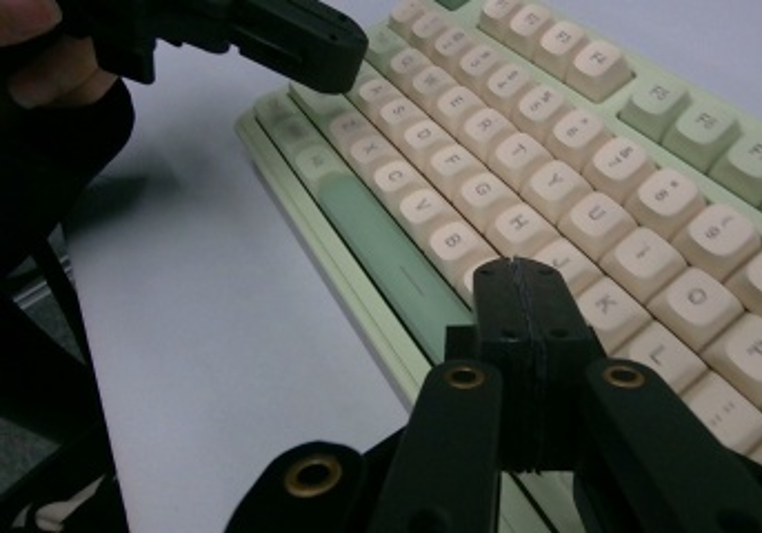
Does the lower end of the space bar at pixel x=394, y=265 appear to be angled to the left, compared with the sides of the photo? No.
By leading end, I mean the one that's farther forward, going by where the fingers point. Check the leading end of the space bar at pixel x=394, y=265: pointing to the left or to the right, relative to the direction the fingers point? Left.
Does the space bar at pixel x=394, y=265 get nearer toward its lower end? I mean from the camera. Yes.
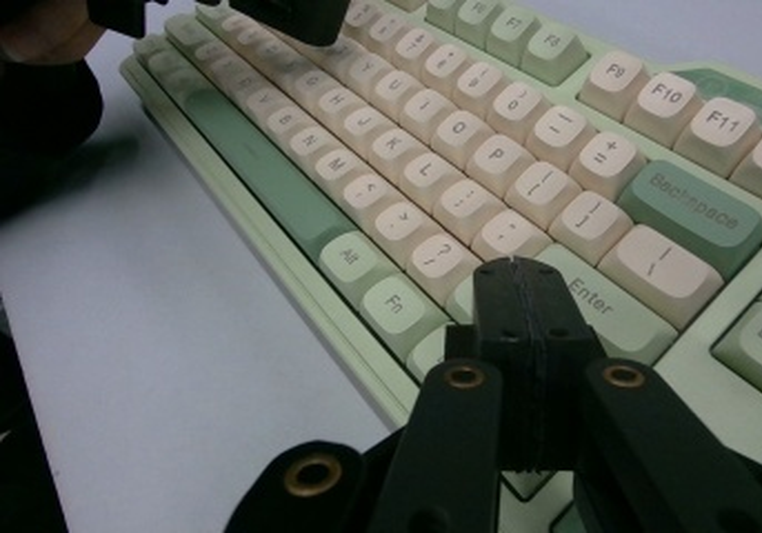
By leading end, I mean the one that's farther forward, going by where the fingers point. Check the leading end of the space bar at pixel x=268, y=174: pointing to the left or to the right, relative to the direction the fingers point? Left.
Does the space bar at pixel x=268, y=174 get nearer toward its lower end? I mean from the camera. Yes.
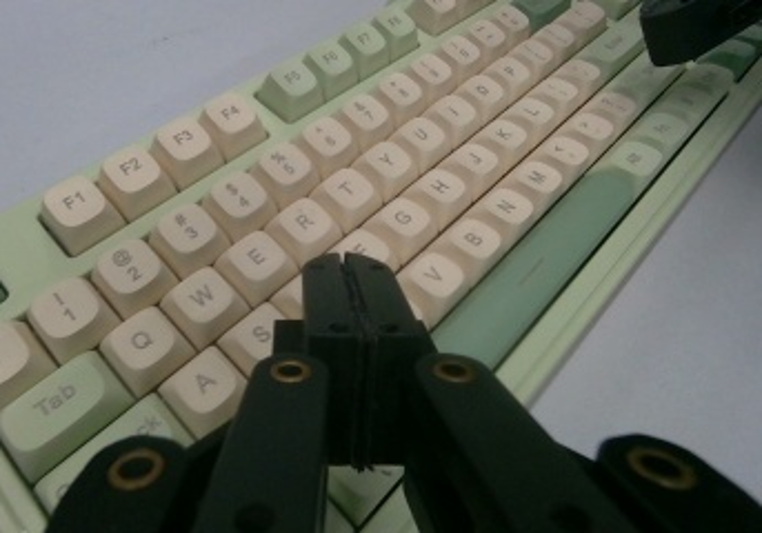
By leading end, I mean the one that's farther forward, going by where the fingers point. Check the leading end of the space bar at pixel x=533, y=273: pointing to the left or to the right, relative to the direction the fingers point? Right.
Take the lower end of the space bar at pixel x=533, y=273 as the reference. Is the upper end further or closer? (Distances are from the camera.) Further.
